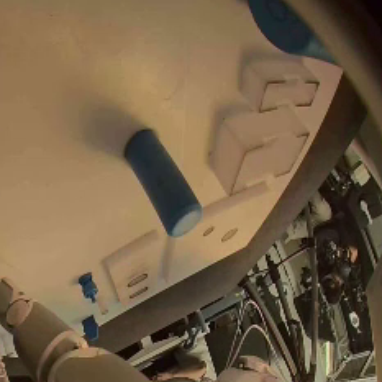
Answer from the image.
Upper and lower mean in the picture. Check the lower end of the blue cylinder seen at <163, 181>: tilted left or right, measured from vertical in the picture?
right
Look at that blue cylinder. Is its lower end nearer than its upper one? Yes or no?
yes
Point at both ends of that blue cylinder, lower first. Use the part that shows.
<191, 228> and <130, 138>
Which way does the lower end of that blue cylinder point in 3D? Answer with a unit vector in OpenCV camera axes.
x=0.57, y=0.72, z=-0.39
